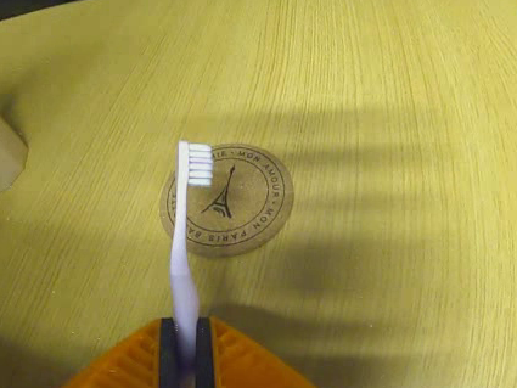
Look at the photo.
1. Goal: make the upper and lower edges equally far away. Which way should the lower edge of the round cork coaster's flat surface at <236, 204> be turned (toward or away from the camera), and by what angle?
turn it 28 degrees away from the camera
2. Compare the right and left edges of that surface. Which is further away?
left
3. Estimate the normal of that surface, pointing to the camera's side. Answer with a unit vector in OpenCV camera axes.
(-0.16, -0.49, -0.86)
